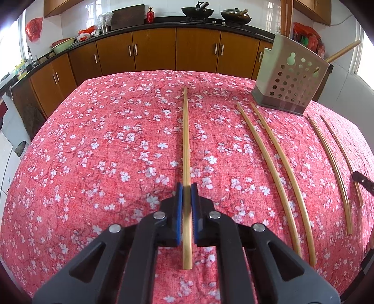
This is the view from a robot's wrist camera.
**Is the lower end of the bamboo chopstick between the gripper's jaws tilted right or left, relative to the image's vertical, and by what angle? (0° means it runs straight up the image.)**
1 deg right

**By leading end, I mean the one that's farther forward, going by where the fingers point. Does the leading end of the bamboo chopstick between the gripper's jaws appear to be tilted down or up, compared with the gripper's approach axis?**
Up

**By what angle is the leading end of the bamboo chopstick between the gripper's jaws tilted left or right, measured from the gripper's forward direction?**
1 deg left

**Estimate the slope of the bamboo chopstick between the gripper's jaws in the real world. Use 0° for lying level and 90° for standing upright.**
1 deg

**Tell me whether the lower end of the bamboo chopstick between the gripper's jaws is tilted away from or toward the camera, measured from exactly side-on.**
Toward the camera

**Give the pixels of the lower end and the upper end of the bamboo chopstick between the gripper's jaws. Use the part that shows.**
(x=187, y=269) and (x=185, y=86)

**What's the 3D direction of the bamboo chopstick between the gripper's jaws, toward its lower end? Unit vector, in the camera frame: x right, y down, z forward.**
x=0.01, y=0.78, z=-0.63

